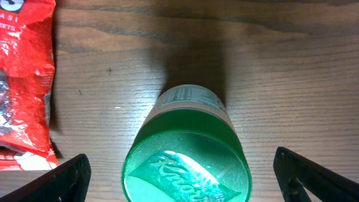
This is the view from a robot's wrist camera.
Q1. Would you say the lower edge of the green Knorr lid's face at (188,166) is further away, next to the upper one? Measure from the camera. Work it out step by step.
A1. Normal (right, down, forward): (-0.06, 0.25, -0.97)
Result: Yep.

